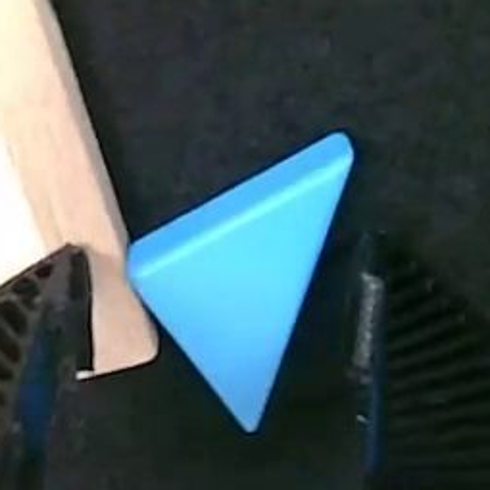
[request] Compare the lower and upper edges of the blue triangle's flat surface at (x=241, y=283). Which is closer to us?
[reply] upper
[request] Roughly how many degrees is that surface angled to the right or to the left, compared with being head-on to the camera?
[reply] 5 degrees right
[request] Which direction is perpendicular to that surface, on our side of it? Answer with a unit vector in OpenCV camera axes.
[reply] (0.08, 0.50, -0.86)
